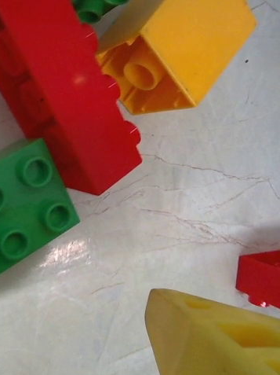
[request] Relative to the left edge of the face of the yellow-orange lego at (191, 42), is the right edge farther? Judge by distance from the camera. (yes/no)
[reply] Yes
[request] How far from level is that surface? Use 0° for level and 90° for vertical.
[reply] 0 degrees
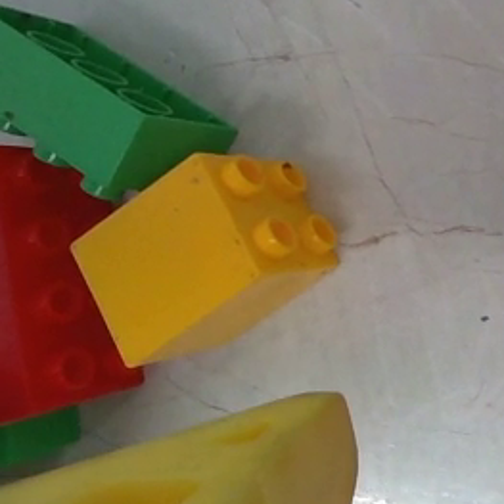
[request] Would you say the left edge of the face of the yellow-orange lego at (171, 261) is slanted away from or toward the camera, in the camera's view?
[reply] Away
